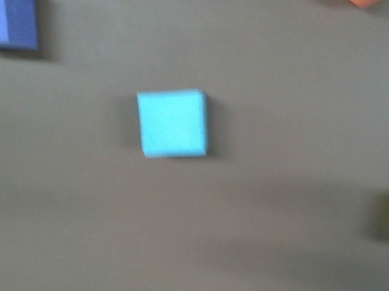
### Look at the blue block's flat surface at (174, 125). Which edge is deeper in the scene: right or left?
The left edge

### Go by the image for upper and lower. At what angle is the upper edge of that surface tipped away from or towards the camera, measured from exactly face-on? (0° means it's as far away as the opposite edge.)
4 degrees towards the camera

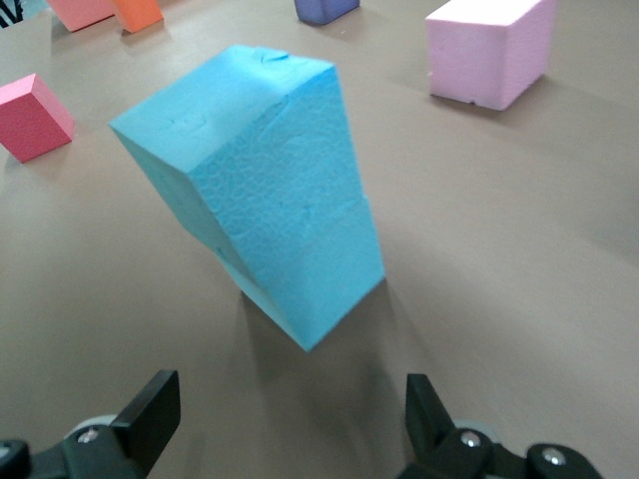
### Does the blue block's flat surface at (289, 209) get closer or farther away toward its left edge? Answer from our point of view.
Closer

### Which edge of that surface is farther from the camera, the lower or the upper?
The lower edge

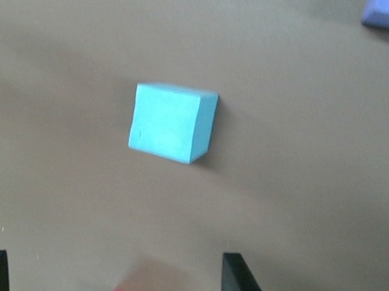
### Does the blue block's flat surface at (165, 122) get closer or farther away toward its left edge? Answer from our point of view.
Farther away

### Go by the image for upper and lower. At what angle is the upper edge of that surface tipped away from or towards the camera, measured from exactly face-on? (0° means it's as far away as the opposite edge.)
6 degrees towards the camera

